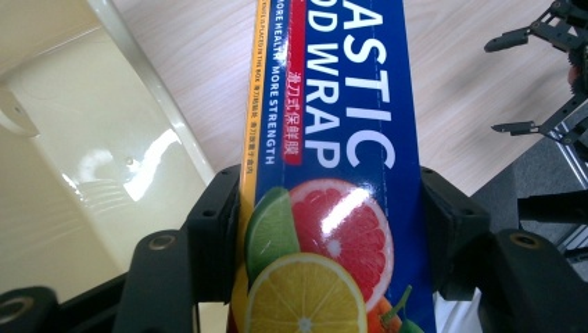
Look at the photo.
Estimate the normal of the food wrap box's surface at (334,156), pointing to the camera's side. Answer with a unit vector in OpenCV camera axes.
(0.11, -0.32, -0.94)
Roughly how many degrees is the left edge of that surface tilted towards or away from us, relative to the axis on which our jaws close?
Towards us by 7°
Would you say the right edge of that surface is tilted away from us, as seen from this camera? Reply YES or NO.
YES
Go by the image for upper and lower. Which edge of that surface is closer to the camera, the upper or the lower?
The lower edge
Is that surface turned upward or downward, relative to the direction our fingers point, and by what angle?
Upward by 36°
